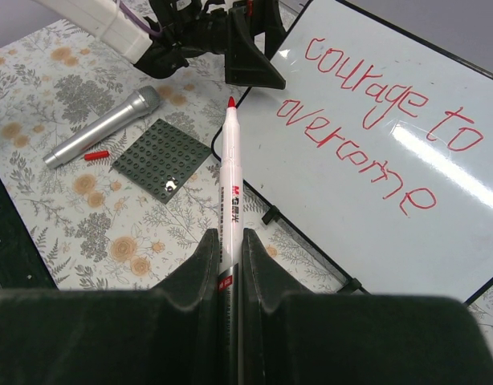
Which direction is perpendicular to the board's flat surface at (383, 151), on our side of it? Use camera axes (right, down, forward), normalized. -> (-0.43, -0.05, -0.90)
